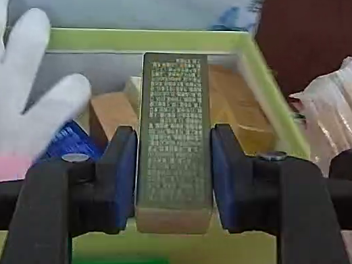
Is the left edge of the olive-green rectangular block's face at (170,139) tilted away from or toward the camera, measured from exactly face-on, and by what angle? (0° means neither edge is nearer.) 1° away
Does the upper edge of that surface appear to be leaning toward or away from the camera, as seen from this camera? away
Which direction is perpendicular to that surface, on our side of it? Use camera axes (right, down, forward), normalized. [-0.01, -0.47, -0.88]
